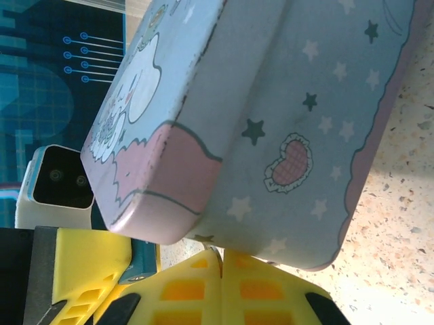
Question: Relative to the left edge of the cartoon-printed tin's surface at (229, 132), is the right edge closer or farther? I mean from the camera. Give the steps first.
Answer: Normal (right, down, forward): (0.41, 0.22, -0.89)
Result: farther

